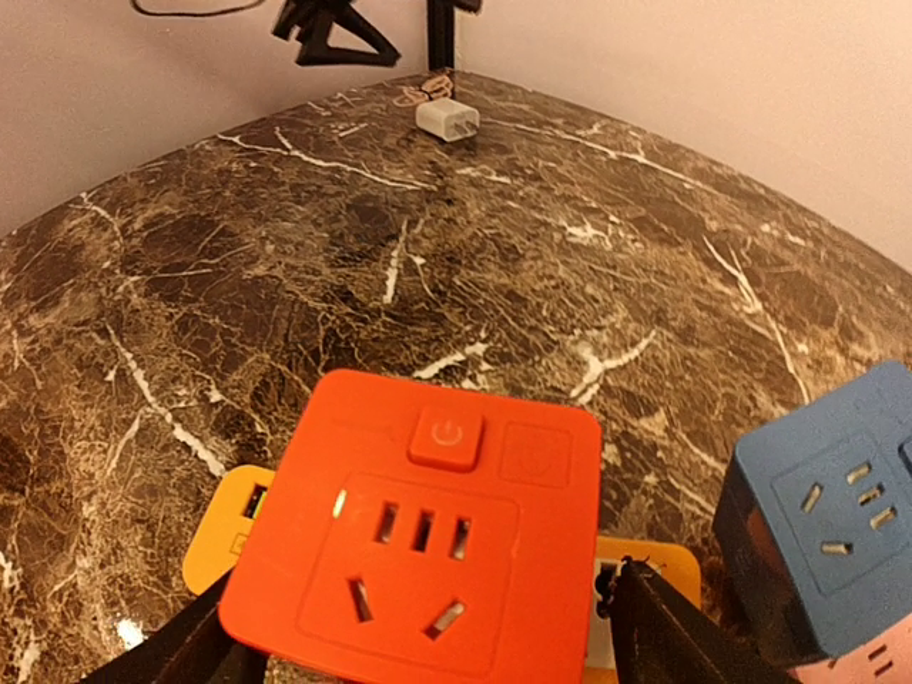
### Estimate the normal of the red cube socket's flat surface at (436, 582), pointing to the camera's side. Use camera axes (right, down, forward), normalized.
(0.02, -0.69, -0.72)

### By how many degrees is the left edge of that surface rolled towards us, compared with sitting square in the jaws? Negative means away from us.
0

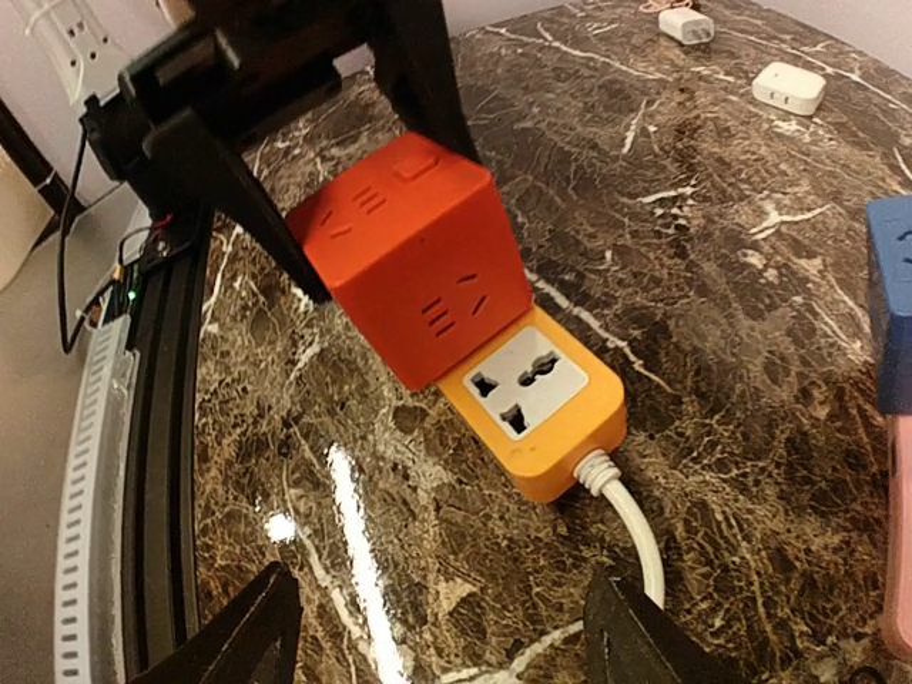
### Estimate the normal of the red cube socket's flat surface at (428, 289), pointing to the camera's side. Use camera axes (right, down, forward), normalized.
(0.51, 0.58, -0.63)

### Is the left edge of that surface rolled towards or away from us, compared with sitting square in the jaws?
towards

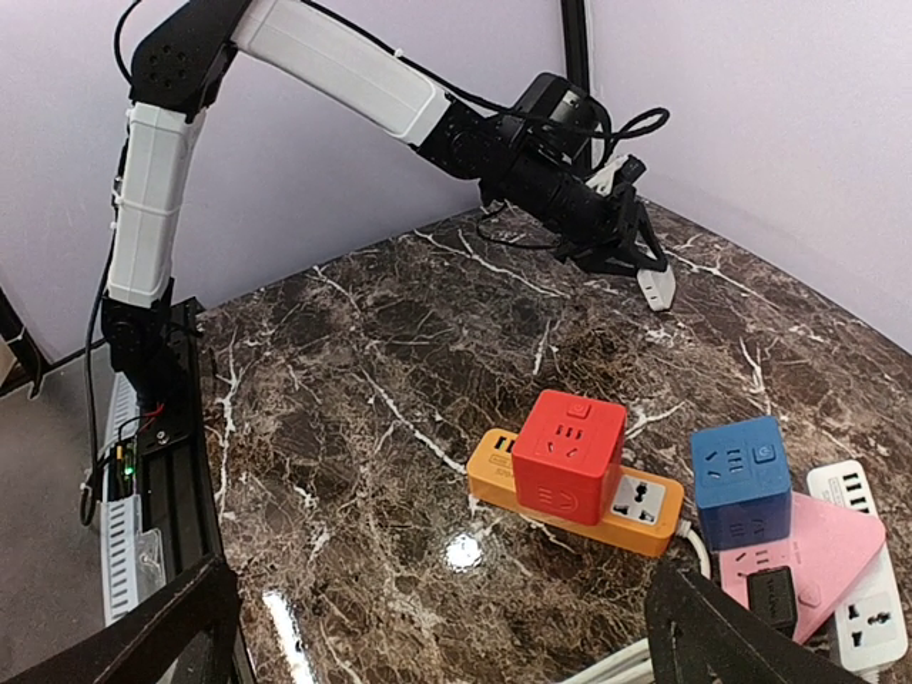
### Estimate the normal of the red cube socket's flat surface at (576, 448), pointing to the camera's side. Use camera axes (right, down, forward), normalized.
(-0.18, -0.74, -0.65)

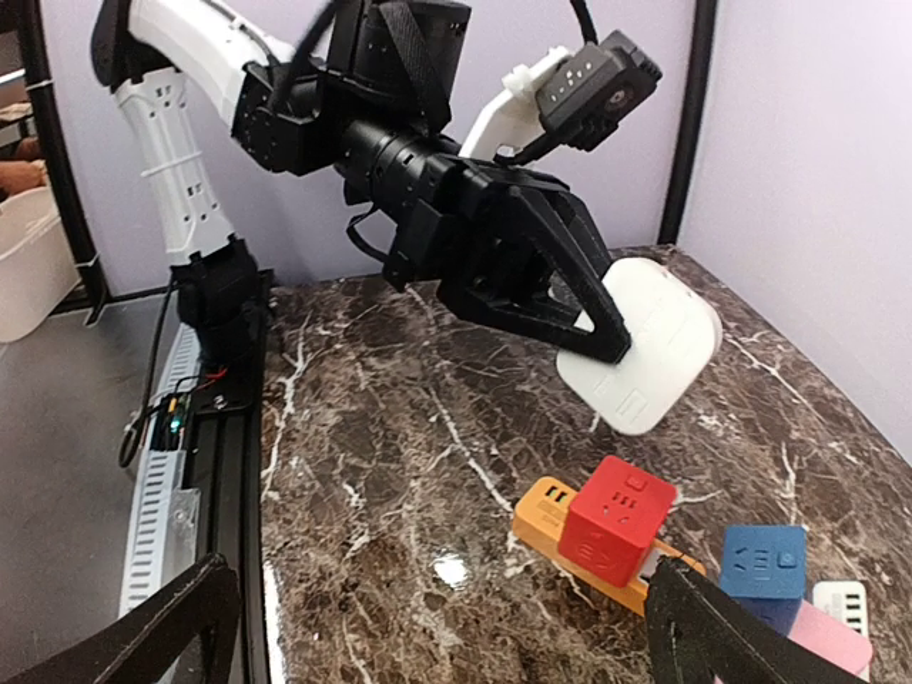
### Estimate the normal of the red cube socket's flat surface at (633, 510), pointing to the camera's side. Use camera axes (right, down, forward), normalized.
(-0.04, -0.79, -0.61)

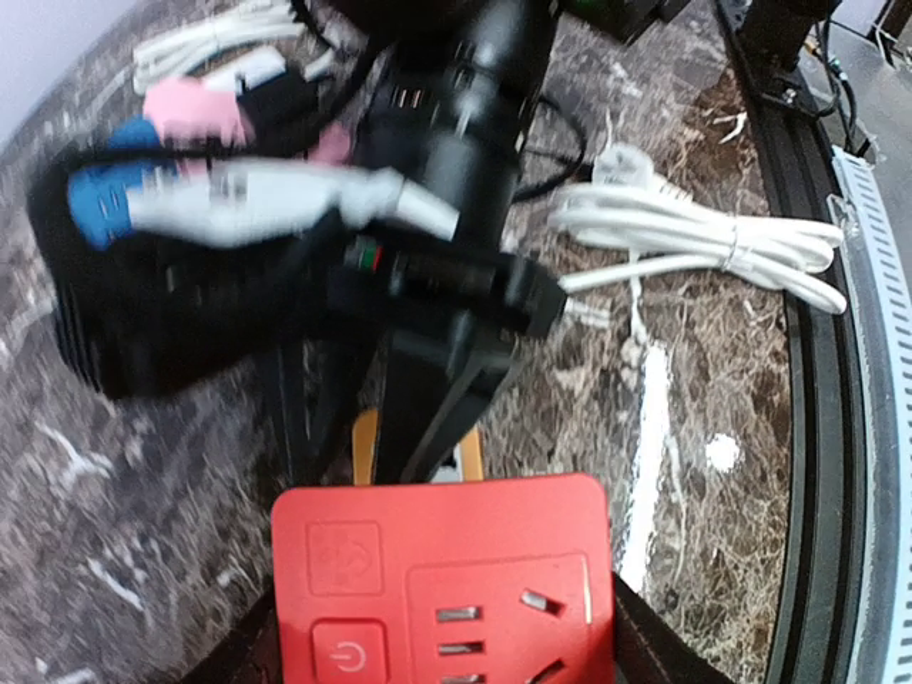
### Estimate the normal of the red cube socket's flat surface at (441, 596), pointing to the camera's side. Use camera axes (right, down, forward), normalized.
(0.04, -0.30, -0.95)

